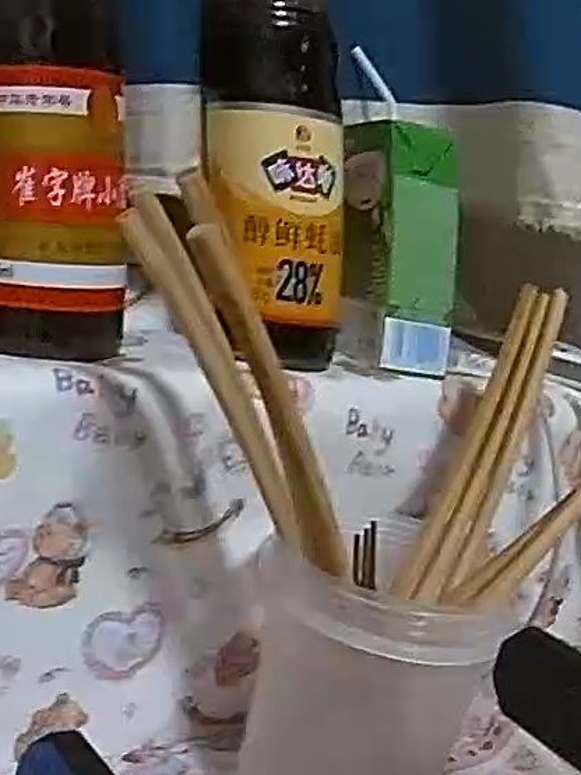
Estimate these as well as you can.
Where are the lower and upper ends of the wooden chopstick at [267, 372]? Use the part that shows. [333, 577] and [178, 176]
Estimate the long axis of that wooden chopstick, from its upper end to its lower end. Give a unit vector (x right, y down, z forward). [0.30, 0.77, 0.56]
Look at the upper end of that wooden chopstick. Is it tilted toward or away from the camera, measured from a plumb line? Toward the camera
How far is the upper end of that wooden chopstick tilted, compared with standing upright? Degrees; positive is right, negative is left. -27
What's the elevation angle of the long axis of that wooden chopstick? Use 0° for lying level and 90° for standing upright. 53 deg
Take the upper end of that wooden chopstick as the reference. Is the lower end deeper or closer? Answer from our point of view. Deeper
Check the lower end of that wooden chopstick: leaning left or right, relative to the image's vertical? Right
